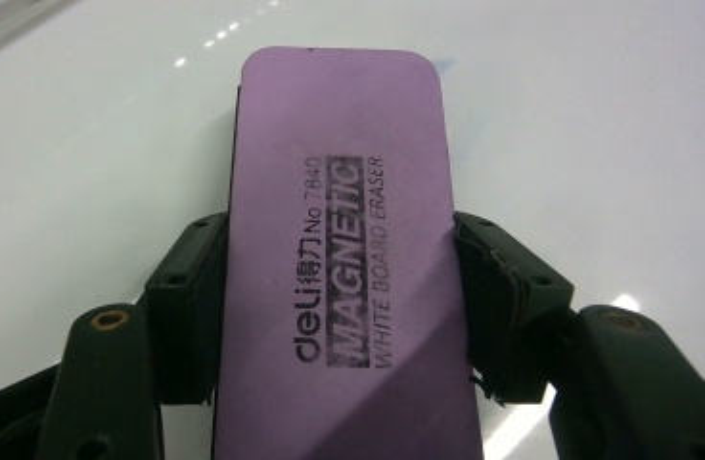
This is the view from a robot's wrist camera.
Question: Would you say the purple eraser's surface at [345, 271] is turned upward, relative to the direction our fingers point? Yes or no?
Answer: Yes.

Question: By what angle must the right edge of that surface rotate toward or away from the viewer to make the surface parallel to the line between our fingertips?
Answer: Turn it 1 degree toward the viewer.

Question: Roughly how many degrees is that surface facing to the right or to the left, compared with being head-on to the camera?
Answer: 8 degrees right.

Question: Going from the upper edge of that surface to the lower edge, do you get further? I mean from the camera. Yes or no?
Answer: No.

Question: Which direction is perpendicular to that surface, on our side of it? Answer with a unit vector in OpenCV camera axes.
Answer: x=0.14, y=-0.31, z=-0.94

